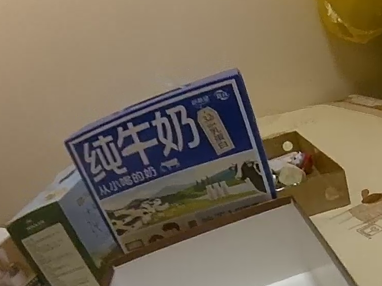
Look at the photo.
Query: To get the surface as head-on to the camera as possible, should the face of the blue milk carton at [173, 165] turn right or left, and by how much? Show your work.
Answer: Normal (right, down, forward): x=-0.11, y=0.25, z=-0.96
Result: Turn it right by 9 deg
